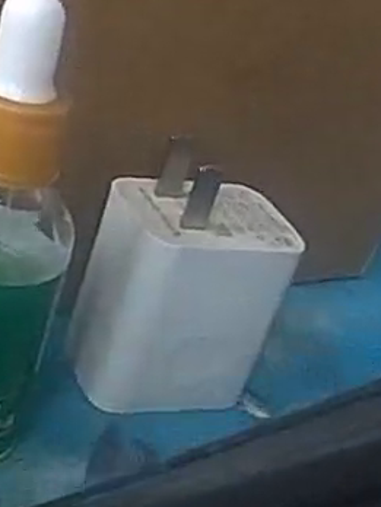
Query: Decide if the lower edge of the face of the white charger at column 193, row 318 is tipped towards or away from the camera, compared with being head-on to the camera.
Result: Away
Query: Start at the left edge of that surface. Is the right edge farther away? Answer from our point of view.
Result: Yes
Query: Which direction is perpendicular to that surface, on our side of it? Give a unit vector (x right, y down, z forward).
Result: x=0.43, y=0.57, z=-0.70
